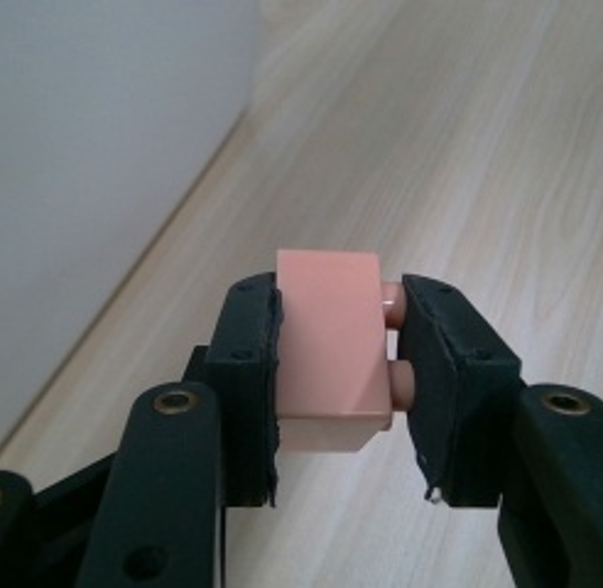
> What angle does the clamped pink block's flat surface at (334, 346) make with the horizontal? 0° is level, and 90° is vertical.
7 degrees
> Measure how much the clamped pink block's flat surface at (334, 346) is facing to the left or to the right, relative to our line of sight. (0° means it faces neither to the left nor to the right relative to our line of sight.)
Right by 4 degrees
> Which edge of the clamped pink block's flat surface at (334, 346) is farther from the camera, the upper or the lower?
Upper
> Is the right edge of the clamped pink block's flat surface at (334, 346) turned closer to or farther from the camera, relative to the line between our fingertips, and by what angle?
0 degrees
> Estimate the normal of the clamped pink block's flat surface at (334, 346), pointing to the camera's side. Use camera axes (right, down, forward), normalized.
(0.01, -0.52, -0.85)
